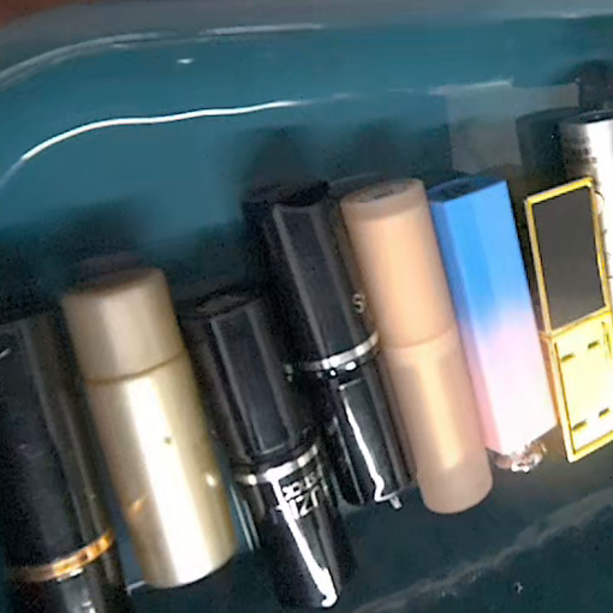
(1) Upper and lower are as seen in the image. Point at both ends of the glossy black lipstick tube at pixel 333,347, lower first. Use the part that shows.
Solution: 385,507 and 280,185
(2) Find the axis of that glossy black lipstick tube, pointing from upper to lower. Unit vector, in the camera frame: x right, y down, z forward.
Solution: x=0.31, y=0.90, z=0.31
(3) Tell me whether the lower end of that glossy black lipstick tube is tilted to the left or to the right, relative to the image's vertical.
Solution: right
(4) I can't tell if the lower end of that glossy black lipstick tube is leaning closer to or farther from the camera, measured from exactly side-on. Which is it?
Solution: farther
